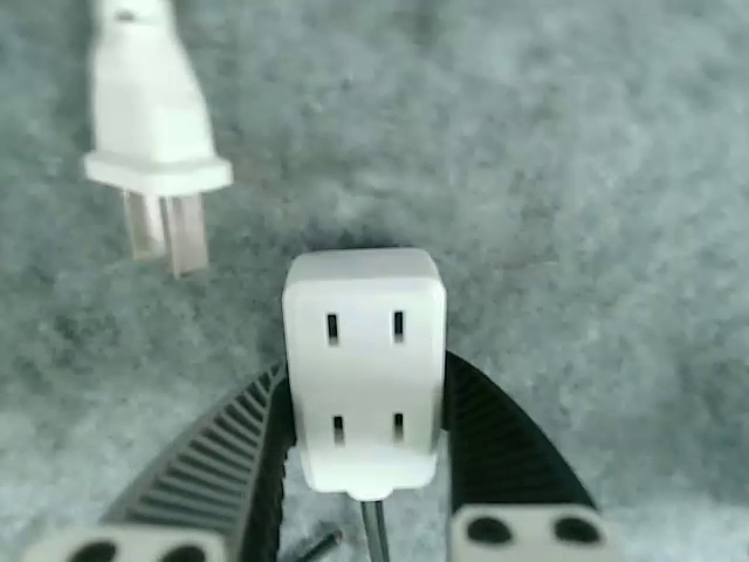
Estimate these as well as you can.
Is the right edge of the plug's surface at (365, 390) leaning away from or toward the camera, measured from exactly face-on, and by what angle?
2 deg away.
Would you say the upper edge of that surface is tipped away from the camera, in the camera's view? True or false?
False.
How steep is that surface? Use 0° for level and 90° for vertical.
8 deg.
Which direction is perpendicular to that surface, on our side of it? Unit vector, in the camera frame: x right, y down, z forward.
(0.04, 0.41, -0.91)
